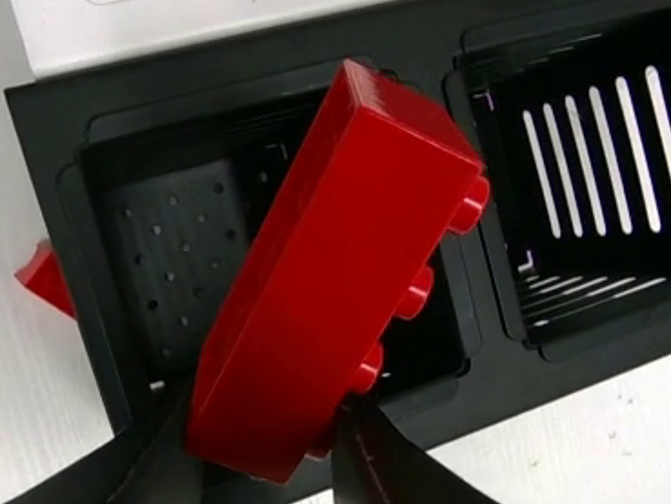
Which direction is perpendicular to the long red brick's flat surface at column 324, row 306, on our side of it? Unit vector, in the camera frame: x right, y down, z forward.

[0.04, 0.40, -0.92]

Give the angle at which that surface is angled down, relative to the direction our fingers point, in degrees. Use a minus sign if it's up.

-22

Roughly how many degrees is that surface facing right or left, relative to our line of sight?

2 degrees right

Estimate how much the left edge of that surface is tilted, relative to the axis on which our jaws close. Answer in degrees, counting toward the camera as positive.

-1

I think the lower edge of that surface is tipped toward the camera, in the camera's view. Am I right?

no

